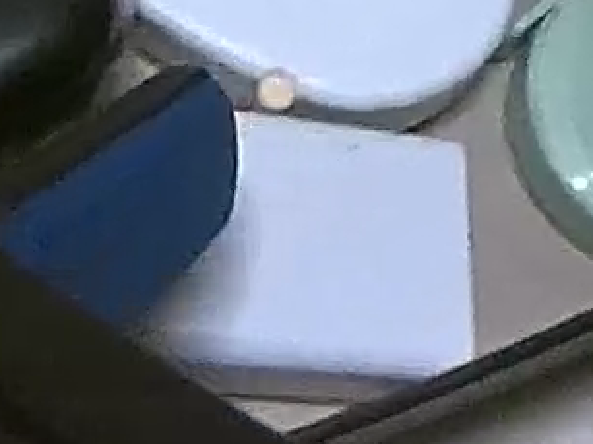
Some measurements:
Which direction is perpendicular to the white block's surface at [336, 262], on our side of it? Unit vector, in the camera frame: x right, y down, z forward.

(0.22, -0.28, -0.94)

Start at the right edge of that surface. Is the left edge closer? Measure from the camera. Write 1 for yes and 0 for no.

1

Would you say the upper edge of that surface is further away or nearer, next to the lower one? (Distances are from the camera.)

further away

